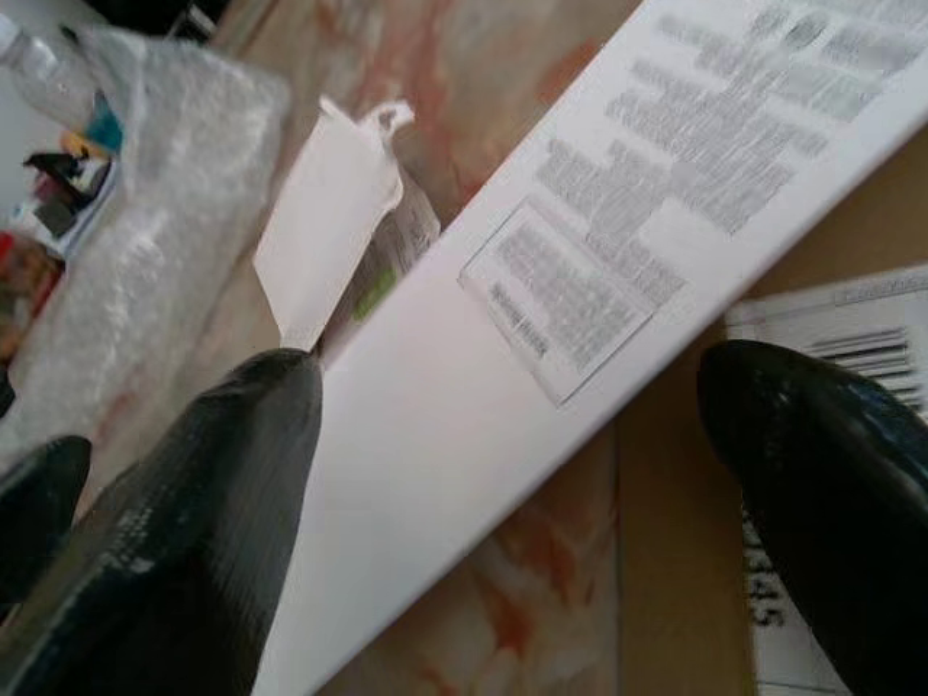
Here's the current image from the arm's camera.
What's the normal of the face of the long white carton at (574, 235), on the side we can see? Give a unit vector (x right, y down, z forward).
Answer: x=-0.67, y=-0.33, z=-0.67
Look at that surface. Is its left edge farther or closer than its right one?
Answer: farther
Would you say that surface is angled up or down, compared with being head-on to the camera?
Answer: up
